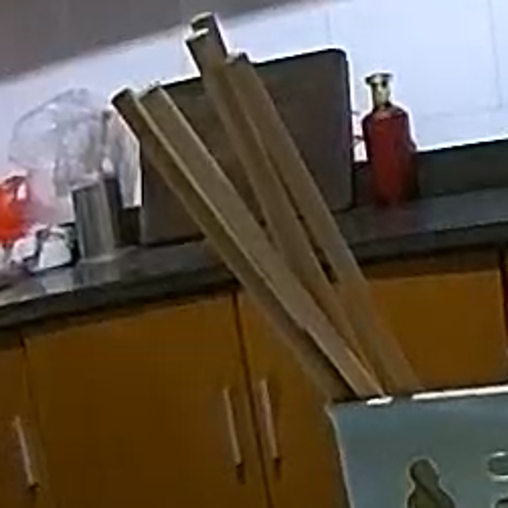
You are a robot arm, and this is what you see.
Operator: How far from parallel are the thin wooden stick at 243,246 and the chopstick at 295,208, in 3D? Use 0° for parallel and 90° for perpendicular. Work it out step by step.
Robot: Ends: lower 361,404; upper 129,87
Axis, upper to lower (right, down, forward): (0.57, 0.76, 0.30)
Other ends: upper 194,18; lower 401,397
Other axis, lower to upper: (-0.49, -0.82, -0.29)
Result: 6 degrees
